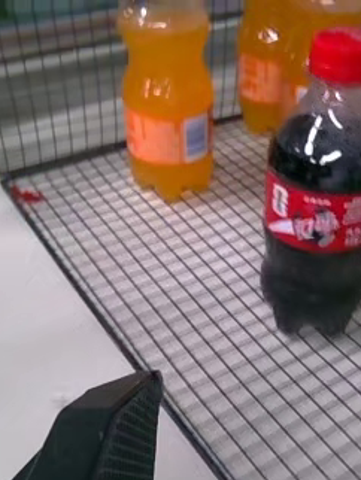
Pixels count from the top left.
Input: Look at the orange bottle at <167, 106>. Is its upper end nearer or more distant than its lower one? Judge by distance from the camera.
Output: nearer
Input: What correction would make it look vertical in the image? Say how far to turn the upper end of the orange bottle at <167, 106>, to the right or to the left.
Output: turn it to the right by 4°
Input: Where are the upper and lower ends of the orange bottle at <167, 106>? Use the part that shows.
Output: <160, 0> and <173, 200>
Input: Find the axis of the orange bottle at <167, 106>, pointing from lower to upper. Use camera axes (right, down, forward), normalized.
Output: x=-0.05, y=-0.88, z=-0.48
